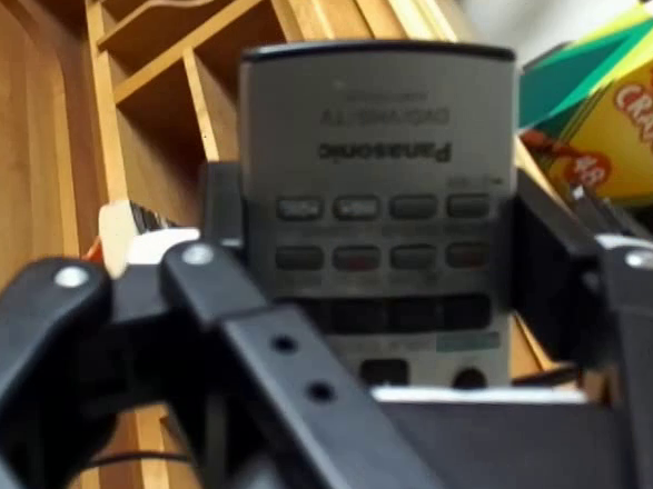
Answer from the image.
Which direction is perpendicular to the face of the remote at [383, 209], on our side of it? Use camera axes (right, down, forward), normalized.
(0.15, 0.20, -0.97)
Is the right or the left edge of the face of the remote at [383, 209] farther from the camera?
right
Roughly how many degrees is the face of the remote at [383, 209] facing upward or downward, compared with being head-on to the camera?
9° down
